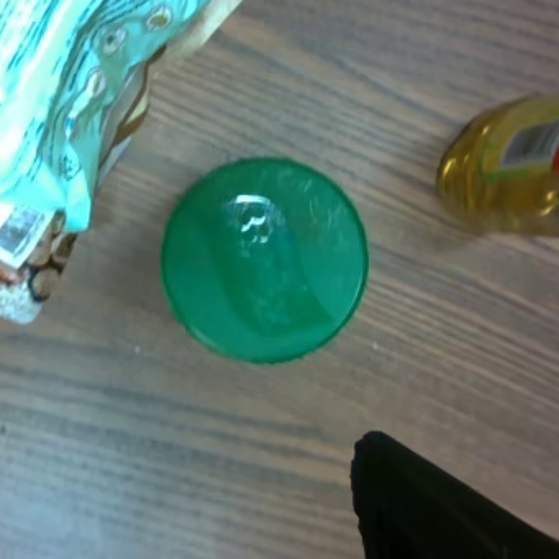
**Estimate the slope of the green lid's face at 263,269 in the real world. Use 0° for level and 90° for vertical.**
3°.

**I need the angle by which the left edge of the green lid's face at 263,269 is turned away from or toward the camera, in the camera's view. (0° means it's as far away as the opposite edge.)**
Toward by 7°.

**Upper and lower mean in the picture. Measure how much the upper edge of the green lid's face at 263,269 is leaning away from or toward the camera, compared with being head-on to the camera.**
Toward by 8°.

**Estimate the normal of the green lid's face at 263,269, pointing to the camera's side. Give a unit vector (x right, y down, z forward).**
(0.15, 0.16, -0.98)

